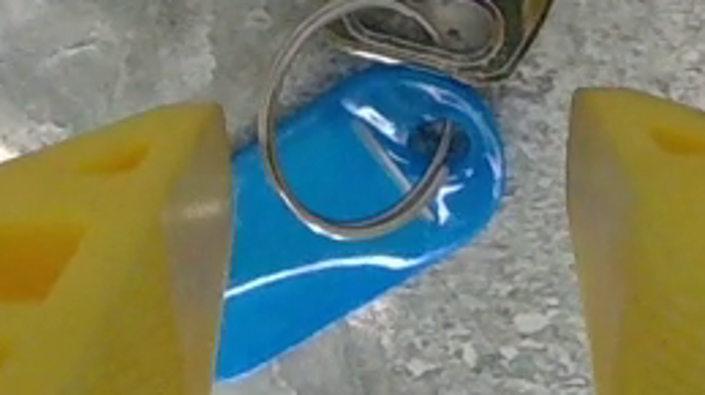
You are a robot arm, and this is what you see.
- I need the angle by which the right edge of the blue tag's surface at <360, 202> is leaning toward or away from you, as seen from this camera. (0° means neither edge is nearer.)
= 3° toward
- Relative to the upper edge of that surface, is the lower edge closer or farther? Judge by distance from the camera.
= farther
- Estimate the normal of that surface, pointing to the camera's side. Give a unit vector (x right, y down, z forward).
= [-0.05, 0.46, -0.89]
